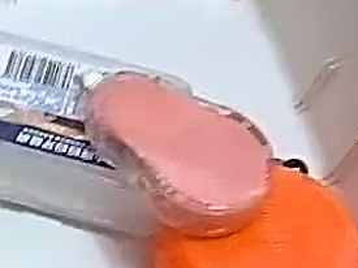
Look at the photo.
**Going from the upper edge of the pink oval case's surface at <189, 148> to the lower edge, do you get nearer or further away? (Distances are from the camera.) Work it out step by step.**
Normal (right, down, forward): (0.17, -0.59, -0.79)
Result: nearer

